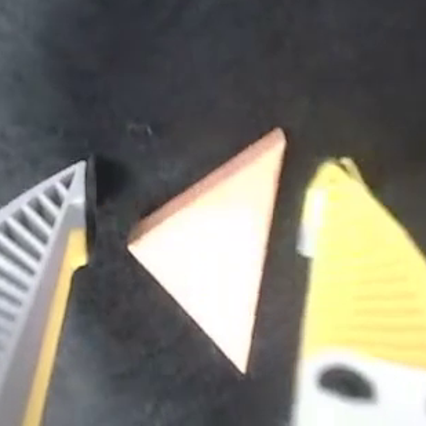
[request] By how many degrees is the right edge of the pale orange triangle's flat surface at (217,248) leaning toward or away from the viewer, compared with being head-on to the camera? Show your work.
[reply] Normal (right, down, forward): (0.09, 0.49, -0.87)
Result: 6° away from the viewer
